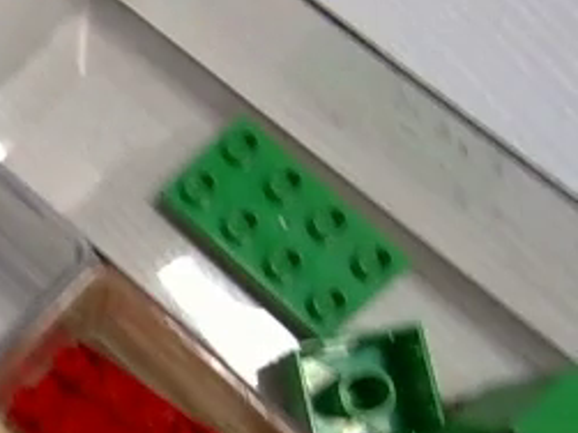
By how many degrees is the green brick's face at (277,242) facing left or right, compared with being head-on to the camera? right by 12°
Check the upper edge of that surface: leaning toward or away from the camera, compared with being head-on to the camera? away
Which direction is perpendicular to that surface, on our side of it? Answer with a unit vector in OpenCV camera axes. x=0.21, y=-0.26, z=-0.94
